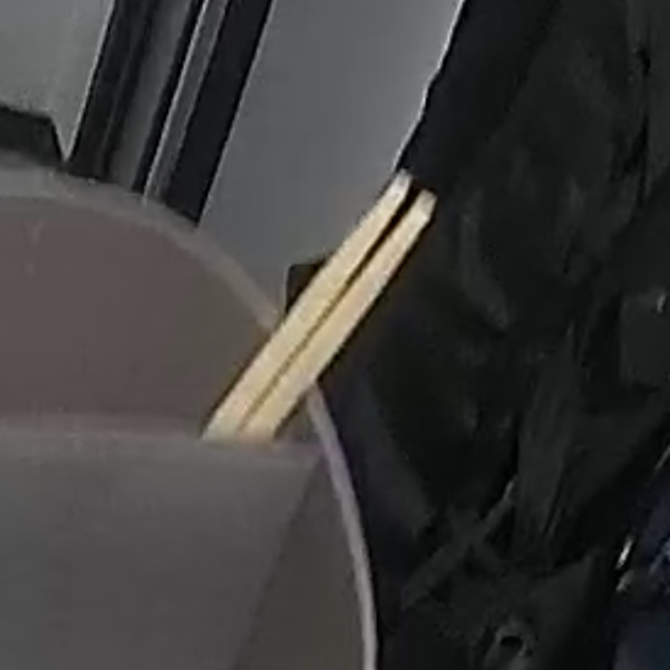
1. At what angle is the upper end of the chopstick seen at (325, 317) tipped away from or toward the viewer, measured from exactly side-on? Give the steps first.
Ends: upper (422, 187); lower (226, 448)
Axis, lower to upper (right, down, forward): x=0.61, y=-0.79, z=-0.07
Result: 4° toward the viewer.
